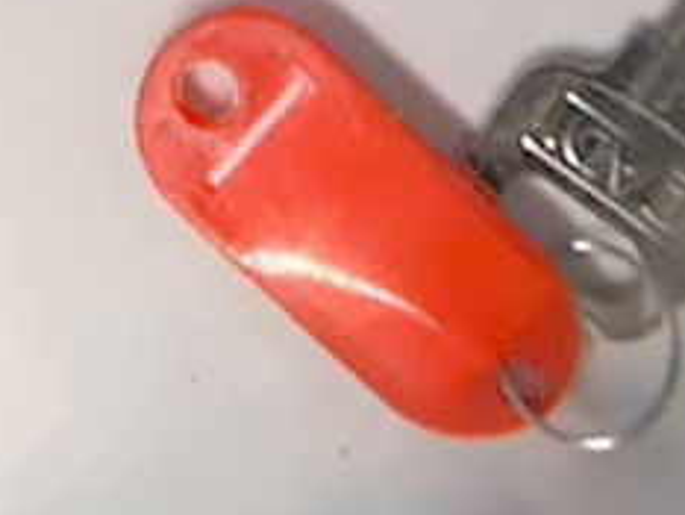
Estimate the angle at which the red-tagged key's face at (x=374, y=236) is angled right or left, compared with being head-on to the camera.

Right by 2 deg.

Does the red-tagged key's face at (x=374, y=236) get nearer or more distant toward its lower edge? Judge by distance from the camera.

More distant.

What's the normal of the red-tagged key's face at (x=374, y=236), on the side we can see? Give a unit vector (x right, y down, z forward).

(0.03, 0.26, -0.97)

